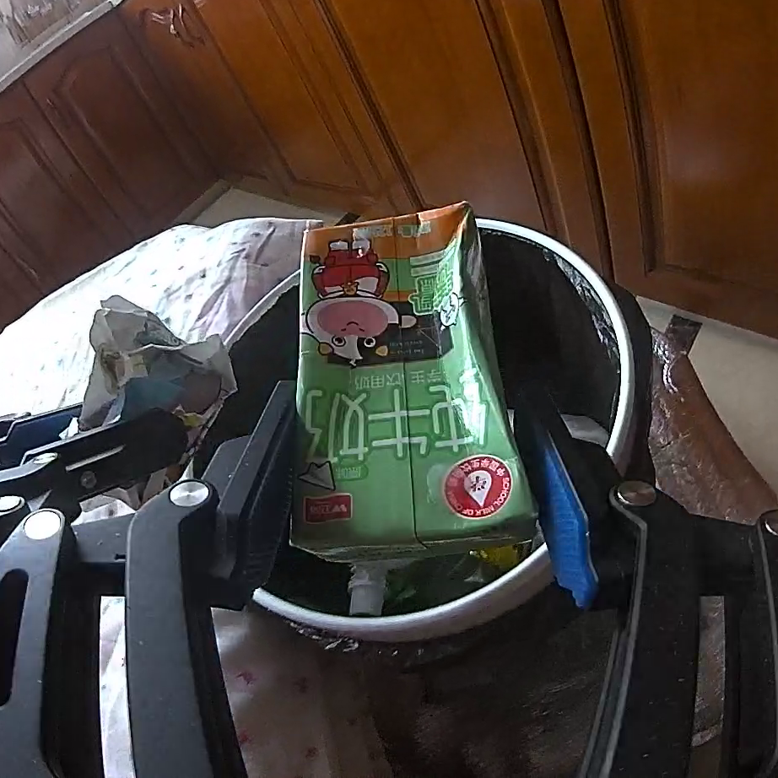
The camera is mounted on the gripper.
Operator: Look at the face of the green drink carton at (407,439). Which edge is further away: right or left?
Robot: the left edge
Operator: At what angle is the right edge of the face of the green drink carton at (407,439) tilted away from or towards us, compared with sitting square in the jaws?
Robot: towards us by 11 degrees
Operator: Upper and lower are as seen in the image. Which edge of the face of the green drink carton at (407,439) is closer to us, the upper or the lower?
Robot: the lower edge
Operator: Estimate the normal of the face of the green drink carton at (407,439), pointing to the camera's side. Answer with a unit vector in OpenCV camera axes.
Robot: [-0.22, -0.45, -0.87]
